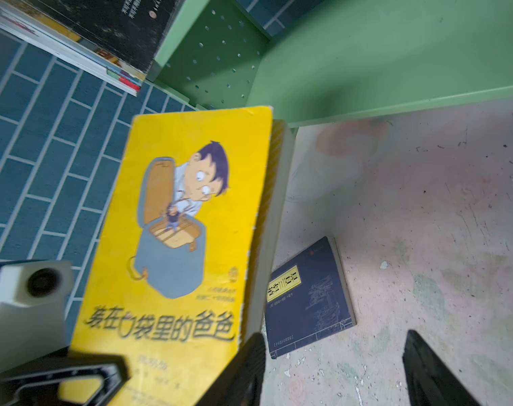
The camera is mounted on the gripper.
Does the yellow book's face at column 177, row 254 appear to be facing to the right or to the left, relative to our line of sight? Left.
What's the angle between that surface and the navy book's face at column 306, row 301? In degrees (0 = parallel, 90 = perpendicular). 26°.
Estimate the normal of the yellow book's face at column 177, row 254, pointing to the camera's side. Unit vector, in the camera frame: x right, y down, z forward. x=-0.49, y=-0.23, z=-0.84
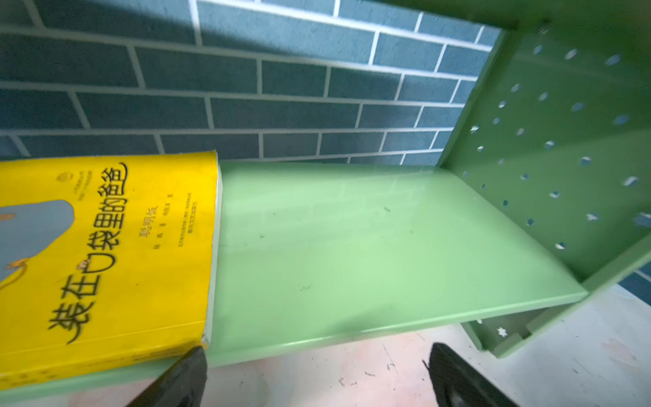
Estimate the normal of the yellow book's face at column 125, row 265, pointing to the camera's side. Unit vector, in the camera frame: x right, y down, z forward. x=0.14, y=-0.74, z=-0.65
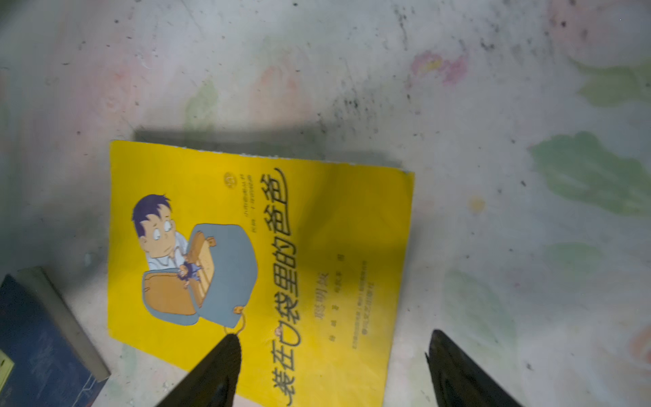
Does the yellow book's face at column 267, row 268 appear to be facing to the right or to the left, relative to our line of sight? Left.
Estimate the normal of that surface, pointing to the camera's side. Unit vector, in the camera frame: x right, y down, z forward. x=-0.32, y=0.06, z=-0.95
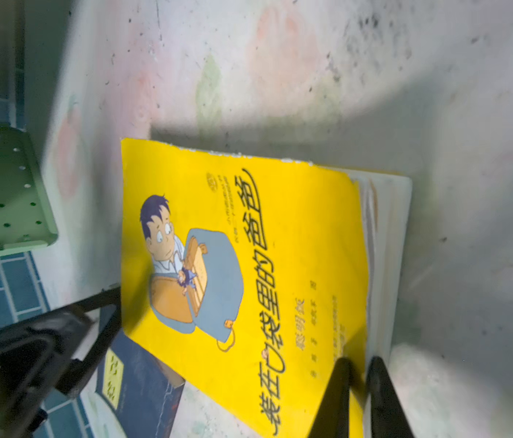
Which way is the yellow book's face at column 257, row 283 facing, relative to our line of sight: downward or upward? Down.
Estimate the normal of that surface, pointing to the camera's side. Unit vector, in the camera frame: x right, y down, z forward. x=-0.79, y=0.12, z=-0.60
